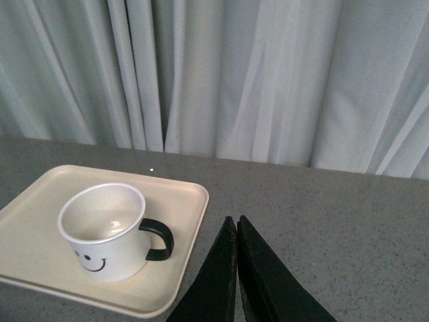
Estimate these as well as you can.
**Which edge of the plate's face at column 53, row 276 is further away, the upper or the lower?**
upper

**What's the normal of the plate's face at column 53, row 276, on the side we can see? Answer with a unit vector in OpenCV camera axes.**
[-0.01, -0.84, -0.54]

